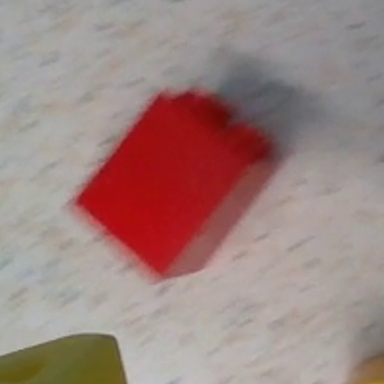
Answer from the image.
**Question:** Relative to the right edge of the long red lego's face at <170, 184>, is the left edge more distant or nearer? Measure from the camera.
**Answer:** More distant

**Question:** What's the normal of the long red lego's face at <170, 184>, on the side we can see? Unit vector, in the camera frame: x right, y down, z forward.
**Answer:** x=-0.36, y=-0.02, z=-0.93

